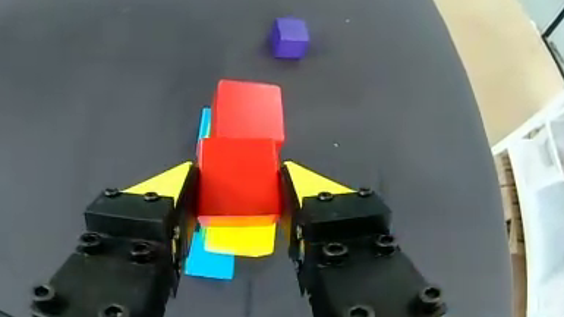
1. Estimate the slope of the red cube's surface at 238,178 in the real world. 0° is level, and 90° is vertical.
5°
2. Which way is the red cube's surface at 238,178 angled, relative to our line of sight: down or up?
up
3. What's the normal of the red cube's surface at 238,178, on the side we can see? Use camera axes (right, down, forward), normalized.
[0.18, -0.34, -0.92]
